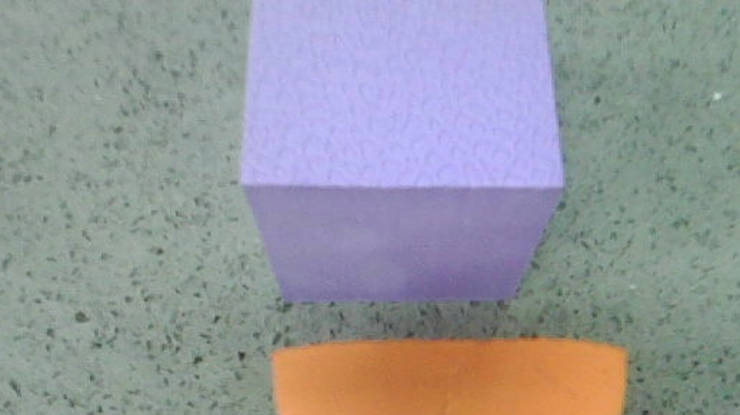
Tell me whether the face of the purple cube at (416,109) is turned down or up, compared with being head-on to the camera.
Up.
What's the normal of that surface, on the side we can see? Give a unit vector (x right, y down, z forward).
x=-0.03, y=-0.51, z=-0.86
